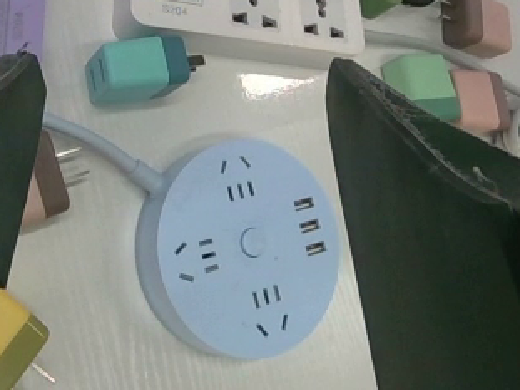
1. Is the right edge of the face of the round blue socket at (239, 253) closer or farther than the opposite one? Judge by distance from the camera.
farther
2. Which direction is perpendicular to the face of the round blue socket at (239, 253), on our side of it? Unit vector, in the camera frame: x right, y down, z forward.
x=0.48, y=-0.12, z=-0.87
